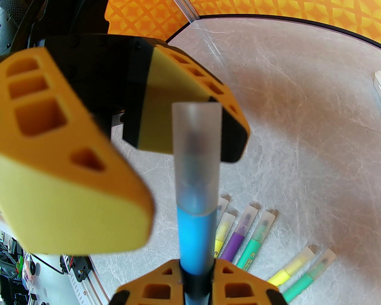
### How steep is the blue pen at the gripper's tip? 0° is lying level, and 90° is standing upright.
40°.

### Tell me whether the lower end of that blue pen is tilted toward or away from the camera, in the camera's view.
Away.

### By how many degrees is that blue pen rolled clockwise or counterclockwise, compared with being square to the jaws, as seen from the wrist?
0°.

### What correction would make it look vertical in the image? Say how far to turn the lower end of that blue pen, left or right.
0°.

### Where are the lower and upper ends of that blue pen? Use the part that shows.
(197, 304) and (196, 102)

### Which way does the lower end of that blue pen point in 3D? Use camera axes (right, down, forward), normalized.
(0.02, 0.96, 0.26)

